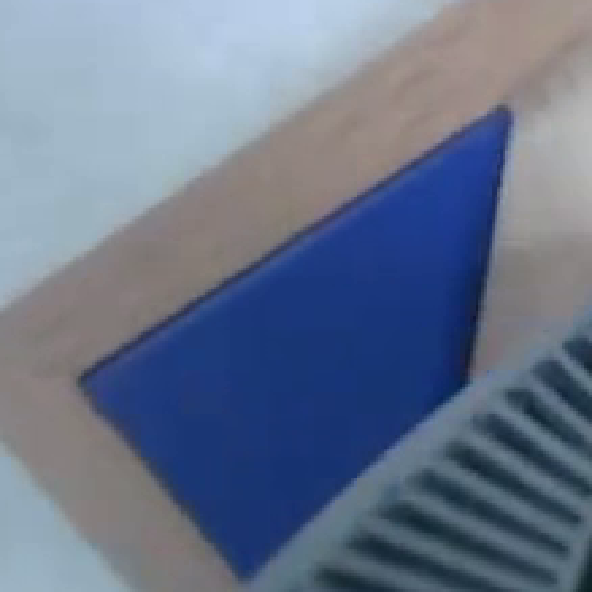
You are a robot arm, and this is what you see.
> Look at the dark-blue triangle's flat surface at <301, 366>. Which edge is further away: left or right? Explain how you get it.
Normal (right, down, forward): x=-0.30, y=0.44, z=-0.85
Result: The left edge.
